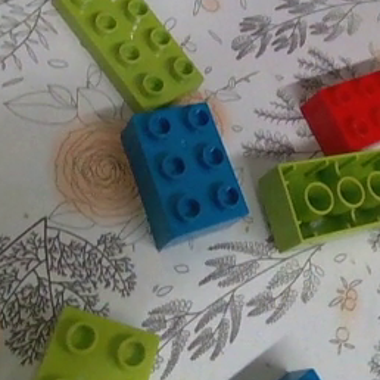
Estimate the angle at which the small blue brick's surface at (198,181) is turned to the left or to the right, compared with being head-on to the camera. right by 18 degrees
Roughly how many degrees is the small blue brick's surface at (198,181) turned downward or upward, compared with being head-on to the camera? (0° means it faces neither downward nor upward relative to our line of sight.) up by 19 degrees
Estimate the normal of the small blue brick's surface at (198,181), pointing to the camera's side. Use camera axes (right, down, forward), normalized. (0.29, -0.31, -0.91)
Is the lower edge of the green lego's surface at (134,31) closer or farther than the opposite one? closer
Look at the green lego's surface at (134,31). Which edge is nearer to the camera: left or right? left
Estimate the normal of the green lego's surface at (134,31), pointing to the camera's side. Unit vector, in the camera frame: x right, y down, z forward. (0.29, -0.30, -0.91)
